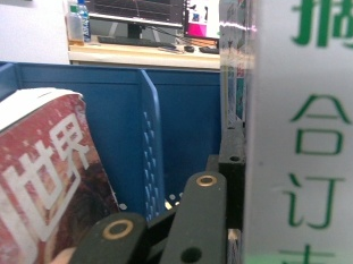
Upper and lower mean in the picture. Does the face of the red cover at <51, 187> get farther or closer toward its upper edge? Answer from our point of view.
Farther.
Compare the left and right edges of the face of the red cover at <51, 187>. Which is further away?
The right edge.
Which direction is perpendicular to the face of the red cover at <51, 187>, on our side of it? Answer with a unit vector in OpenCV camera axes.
x=0.98, y=-0.20, z=-0.05
